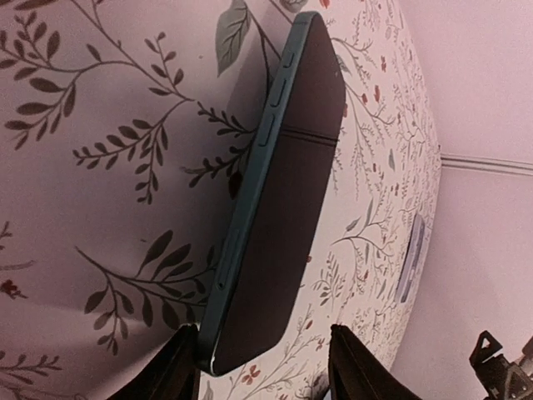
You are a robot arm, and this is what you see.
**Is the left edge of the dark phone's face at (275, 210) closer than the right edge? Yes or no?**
Yes

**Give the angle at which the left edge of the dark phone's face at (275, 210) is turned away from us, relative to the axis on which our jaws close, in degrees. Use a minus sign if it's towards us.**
-59

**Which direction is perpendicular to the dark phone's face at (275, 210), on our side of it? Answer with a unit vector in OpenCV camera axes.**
x=0.86, y=0.19, z=-0.48

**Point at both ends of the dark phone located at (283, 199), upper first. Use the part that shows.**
(327, 15) and (233, 381)

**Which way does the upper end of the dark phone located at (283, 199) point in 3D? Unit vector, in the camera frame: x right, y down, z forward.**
x=0.25, y=-0.97, z=0.07

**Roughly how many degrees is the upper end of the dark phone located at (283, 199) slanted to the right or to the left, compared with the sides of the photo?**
To the right by 14°

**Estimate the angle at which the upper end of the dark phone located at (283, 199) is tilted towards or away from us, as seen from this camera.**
Away from us by 8°

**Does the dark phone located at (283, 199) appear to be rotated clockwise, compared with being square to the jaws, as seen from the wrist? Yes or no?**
Yes

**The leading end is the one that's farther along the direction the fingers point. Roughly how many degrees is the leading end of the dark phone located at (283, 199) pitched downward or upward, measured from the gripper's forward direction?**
Upward by 60°

